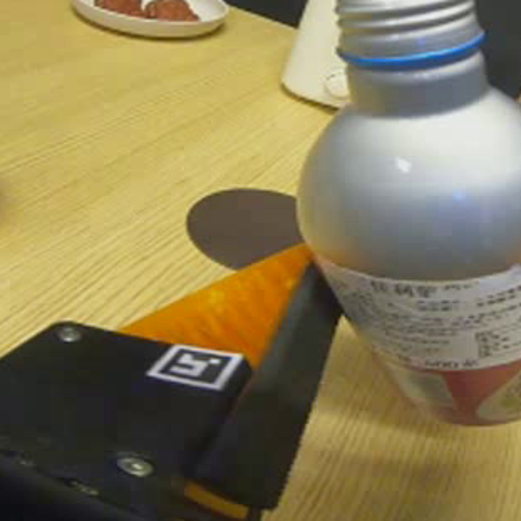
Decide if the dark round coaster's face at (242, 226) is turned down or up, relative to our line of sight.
up
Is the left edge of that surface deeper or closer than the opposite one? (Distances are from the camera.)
closer
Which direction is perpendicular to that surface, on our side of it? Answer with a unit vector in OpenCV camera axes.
(0.14, -0.65, -0.75)
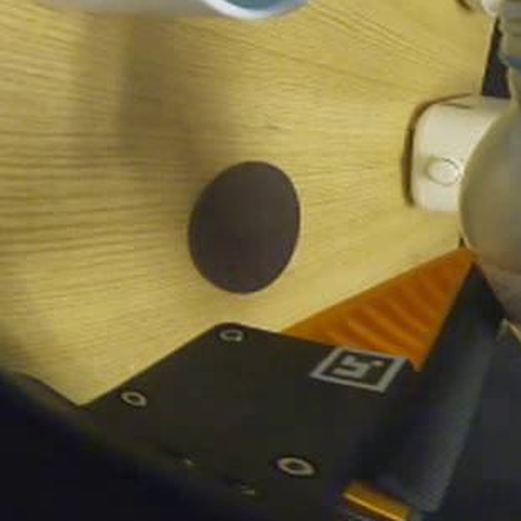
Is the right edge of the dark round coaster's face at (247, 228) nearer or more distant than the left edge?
more distant
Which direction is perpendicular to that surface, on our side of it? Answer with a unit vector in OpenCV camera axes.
(0.74, 0.30, -0.60)
